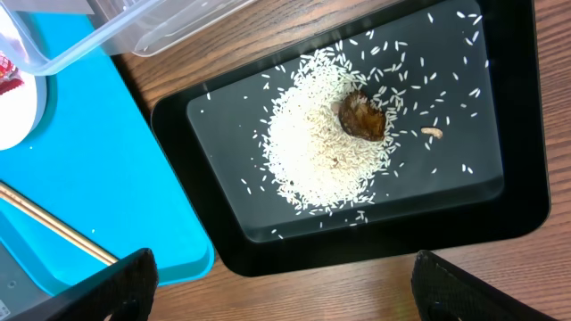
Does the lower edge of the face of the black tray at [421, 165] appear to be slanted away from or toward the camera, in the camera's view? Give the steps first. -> Normal (right, down, forward): [-0.19, 0.39, -0.90]
Result: away
